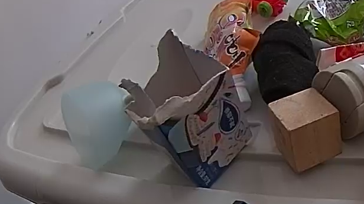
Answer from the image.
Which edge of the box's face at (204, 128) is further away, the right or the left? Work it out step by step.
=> Normal (right, down, forward): x=0.55, y=0.39, z=-0.74
Result: Right.
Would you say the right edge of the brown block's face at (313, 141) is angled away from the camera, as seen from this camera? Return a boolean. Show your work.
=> Normal (right, down, forward): x=0.13, y=0.45, z=-0.88
Result: True
